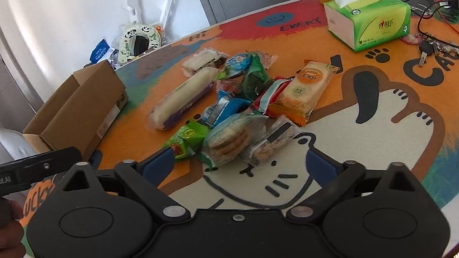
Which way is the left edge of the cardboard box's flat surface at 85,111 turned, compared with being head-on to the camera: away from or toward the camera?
Toward the camera.
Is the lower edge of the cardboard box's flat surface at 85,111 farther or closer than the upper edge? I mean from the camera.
Closer.
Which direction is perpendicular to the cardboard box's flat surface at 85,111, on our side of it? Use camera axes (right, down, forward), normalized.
[0.88, -0.15, -0.44]
